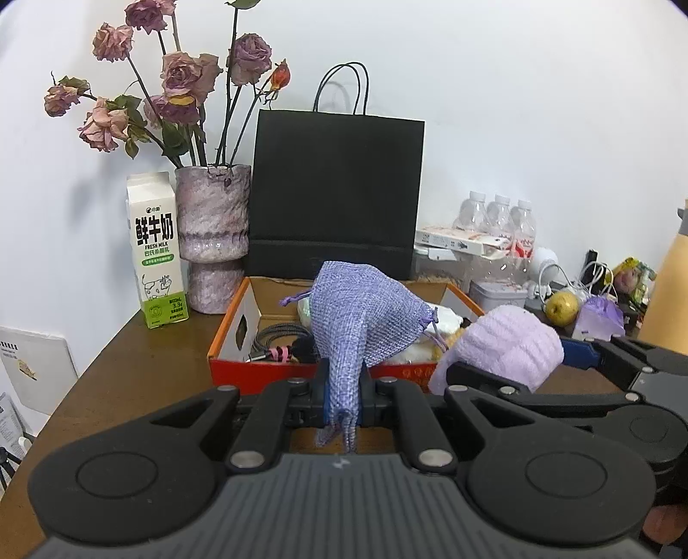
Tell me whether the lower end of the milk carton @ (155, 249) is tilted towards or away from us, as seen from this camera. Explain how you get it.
Ends: lower (166, 324); upper (151, 172)
Axis, upper to lower (right, down, forward): x=-0.04, y=0.95, z=0.31
Result: away from us
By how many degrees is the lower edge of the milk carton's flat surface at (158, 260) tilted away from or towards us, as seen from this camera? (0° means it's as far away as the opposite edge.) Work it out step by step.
Normal (right, down, forward): x=0.67, y=0.28, z=-0.69
Result: away from us by 13°
